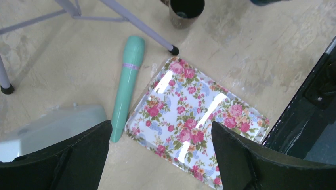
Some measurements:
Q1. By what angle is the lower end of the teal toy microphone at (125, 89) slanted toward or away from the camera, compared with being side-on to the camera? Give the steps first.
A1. Ends: lower (114, 142); upper (137, 36)
Axis, upper to lower (right, down, forward): [-0.23, 0.97, 0.06]
Result: 5° away

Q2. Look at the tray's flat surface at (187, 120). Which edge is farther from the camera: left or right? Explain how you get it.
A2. Normal (right, down, forward): [0.08, 0.01, -1.00]
Result: right

